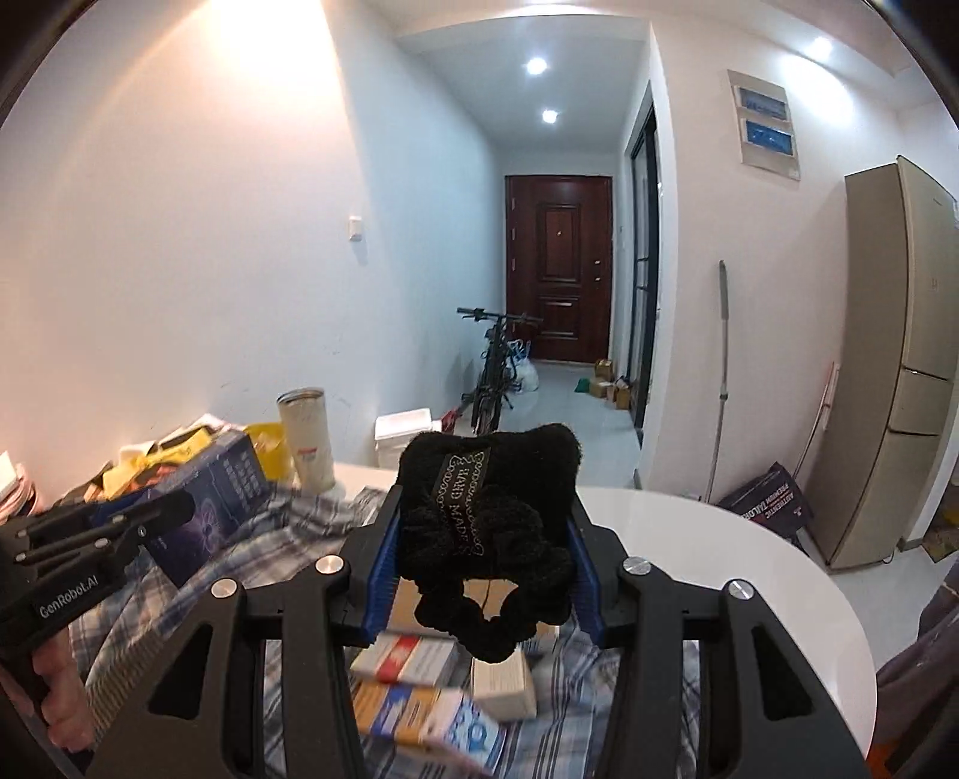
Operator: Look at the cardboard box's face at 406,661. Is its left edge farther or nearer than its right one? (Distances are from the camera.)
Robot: farther
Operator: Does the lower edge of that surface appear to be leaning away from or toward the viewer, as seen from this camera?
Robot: toward
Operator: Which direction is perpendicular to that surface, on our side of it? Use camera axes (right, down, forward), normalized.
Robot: [-0.22, -0.97, -0.14]
